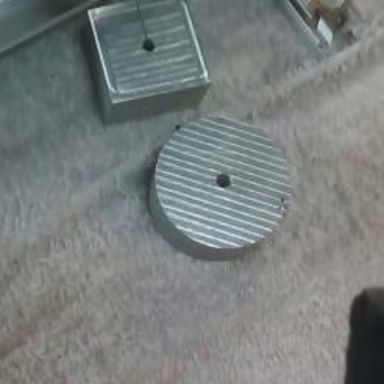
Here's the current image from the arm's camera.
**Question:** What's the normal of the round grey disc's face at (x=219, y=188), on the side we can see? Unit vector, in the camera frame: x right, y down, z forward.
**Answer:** [0.12, -0.24, -0.96]

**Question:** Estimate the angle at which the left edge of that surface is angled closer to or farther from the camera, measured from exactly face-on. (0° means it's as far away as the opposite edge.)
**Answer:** 9° closer

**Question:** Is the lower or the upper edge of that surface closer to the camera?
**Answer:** Lower

